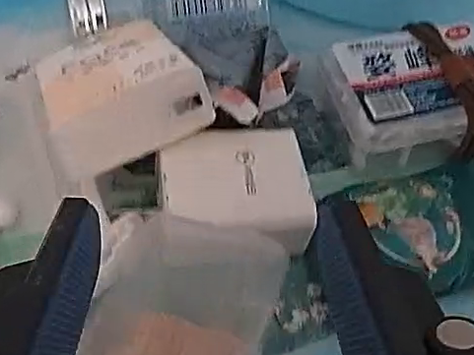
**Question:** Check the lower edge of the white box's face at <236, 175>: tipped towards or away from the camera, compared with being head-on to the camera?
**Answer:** towards

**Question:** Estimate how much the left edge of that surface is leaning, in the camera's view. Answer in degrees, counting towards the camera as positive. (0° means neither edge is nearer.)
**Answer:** 12

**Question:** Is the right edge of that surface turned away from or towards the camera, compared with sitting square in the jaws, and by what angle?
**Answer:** away by 7 deg

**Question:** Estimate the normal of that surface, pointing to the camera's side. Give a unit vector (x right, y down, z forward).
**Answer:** (0.17, -0.55, -0.82)

